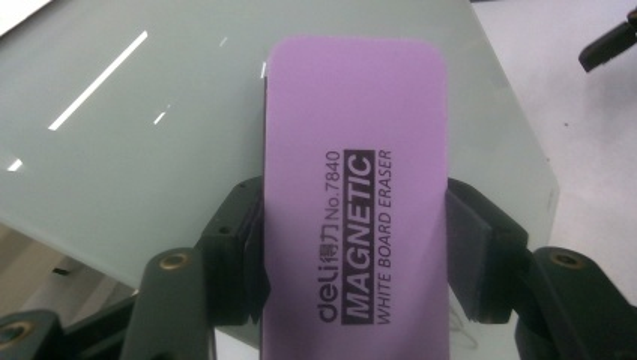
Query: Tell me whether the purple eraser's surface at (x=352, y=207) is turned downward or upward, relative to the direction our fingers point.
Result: up
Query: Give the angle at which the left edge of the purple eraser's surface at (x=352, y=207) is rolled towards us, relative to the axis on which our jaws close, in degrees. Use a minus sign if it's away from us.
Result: 4
